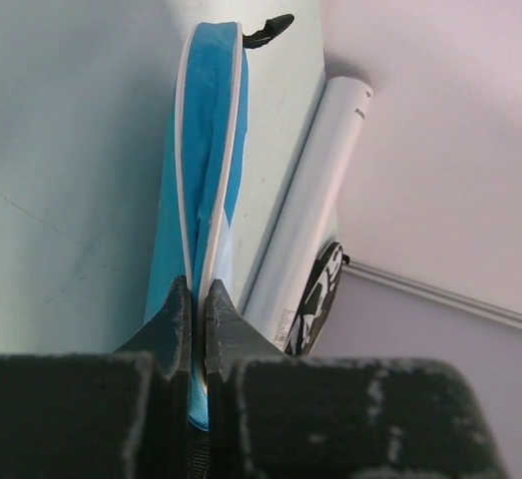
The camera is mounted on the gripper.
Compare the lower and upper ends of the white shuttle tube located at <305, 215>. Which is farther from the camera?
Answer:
upper
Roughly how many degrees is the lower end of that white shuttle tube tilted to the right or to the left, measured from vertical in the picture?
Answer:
20 degrees left
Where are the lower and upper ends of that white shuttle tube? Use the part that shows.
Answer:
<260, 340> and <354, 78>
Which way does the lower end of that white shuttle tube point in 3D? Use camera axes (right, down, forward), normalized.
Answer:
[-0.34, 0.94, -0.09]
